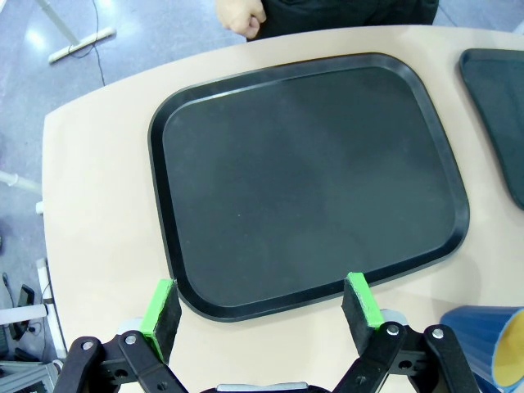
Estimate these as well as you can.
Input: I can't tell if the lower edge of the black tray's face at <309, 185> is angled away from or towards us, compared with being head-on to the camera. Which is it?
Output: towards
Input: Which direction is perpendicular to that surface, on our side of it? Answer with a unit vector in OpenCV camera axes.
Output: (-0.03, -0.20, -0.98)
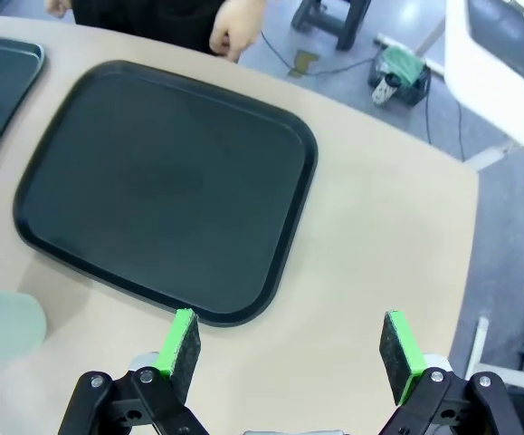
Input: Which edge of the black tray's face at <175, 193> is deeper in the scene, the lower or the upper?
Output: upper
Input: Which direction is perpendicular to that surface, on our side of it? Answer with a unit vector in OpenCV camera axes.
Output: (0.11, -0.22, -0.97)
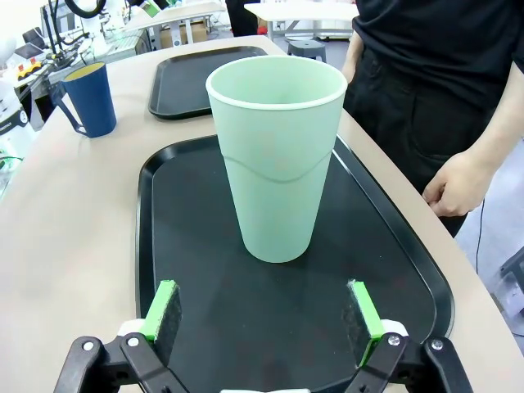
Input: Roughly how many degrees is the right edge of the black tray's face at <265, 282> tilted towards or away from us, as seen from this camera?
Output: 2 degrees towards
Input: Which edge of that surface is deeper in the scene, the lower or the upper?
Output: upper
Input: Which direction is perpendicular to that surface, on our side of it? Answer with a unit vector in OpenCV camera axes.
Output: (-0.04, -0.71, -0.71)
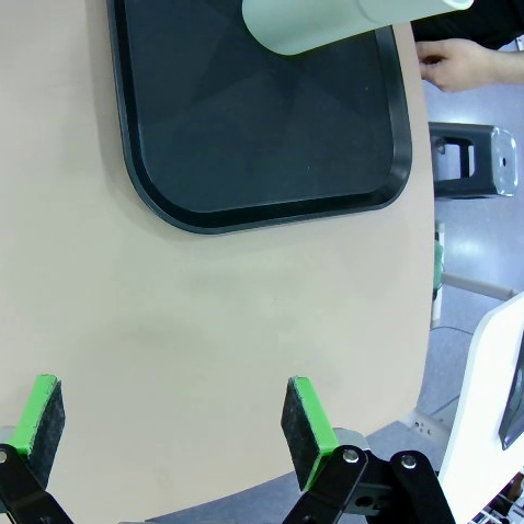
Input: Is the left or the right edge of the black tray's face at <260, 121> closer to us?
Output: left
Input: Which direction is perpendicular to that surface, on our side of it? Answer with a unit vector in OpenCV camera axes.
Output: (0.49, 0.16, -0.86)
